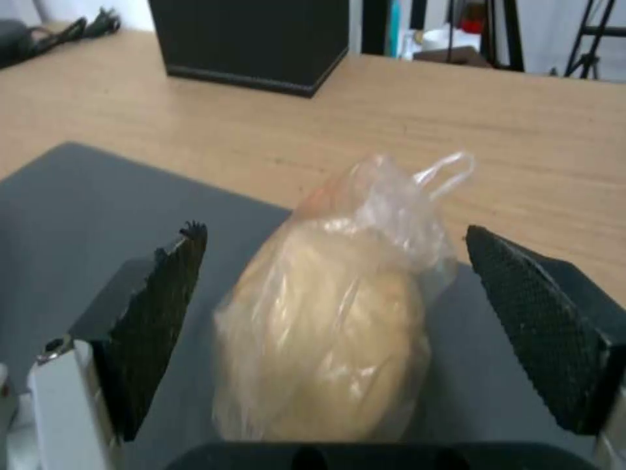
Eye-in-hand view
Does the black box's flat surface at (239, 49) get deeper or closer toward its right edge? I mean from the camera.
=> Closer.
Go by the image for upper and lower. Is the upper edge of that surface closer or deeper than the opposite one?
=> Closer.
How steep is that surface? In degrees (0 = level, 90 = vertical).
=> 88 degrees.
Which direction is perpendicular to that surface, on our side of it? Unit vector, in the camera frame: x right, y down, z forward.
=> x=-0.37, y=0.58, z=-0.73
